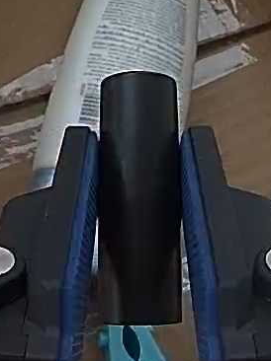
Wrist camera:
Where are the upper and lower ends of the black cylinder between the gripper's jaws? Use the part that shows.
column 137, row 72 and column 146, row 326

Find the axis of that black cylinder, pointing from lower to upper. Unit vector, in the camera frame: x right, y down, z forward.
x=-0.03, y=-0.99, z=0.10

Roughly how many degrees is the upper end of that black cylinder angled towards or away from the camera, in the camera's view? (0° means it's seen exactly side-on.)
away from the camera by 4 deg

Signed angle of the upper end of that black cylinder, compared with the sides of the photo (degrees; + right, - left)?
-2

